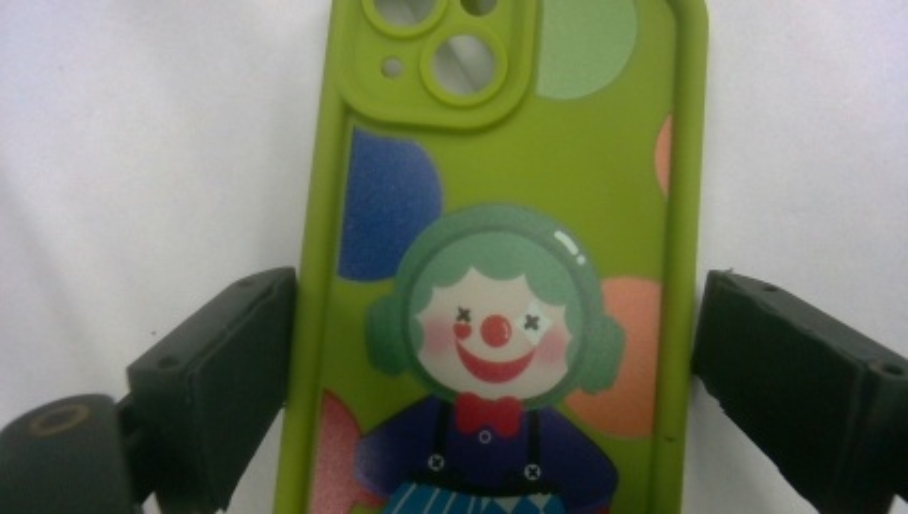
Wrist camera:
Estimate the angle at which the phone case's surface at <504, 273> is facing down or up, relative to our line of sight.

up by 2 degrees

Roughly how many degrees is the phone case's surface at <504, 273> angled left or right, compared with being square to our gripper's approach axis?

left by 1 degree

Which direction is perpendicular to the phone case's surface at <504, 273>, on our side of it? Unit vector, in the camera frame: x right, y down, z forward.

x=-0.01, y=-0.07, z=-1.00

